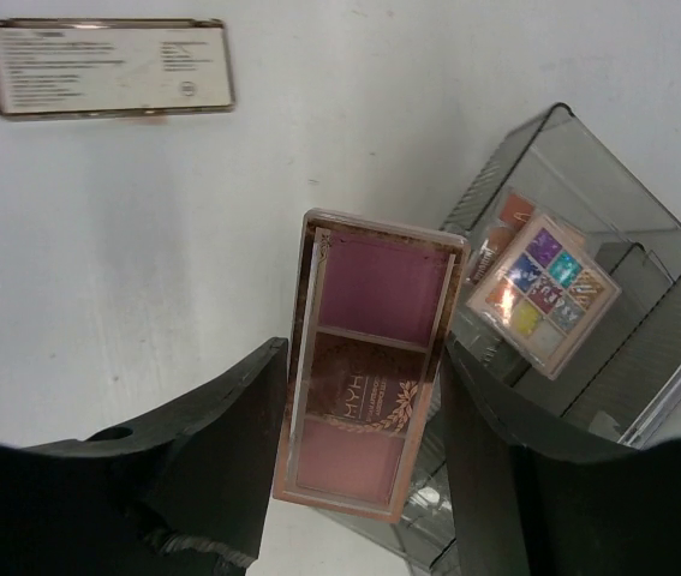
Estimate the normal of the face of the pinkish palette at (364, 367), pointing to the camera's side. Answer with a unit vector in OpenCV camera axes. (-0.12, 0.26, -0.96)
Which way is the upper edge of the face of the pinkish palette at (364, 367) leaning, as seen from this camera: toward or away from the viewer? Toward the viewer.
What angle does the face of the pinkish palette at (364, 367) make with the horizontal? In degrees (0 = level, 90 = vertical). 19 degrees.
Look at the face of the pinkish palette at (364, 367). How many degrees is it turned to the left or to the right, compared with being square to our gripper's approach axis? To the left by 2 degrees.
